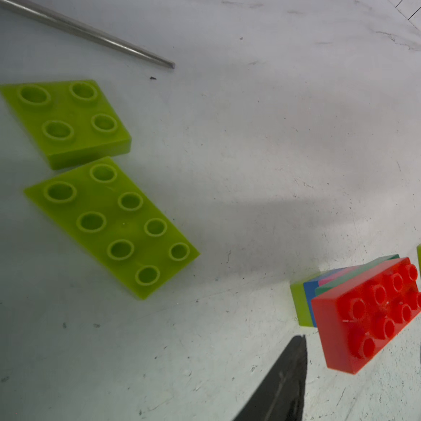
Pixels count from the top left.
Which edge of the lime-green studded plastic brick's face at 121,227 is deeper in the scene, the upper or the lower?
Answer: Upper.
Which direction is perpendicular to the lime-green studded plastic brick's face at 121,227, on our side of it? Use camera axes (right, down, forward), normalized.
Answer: [0.24, -0.24, -0.94]
